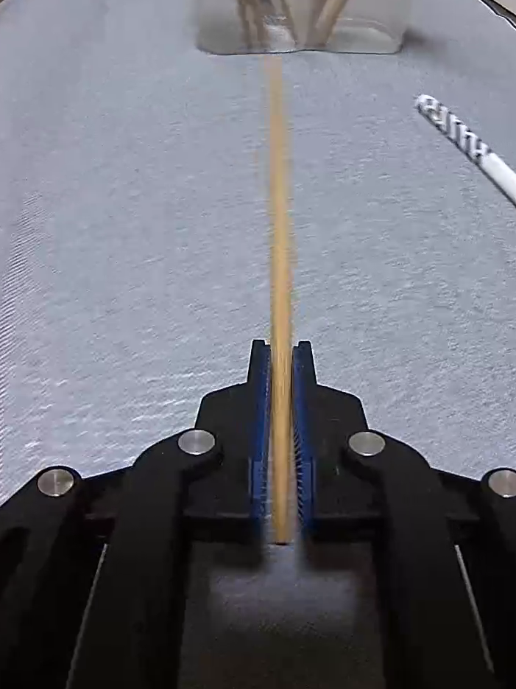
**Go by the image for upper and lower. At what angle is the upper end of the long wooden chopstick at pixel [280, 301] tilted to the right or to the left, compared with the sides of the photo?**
1° left

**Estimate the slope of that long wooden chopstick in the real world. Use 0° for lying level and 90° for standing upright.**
2°

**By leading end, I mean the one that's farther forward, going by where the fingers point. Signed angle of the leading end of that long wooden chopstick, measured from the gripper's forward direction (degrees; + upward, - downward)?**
31

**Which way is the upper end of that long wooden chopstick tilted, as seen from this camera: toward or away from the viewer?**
away

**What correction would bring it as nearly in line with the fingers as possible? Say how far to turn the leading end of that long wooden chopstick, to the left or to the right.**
turn it 1° right

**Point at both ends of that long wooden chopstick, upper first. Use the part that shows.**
[277, 56] and [285, 543]

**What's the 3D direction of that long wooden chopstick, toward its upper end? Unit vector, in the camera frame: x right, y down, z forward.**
[0.02, -0.86, 0.50]

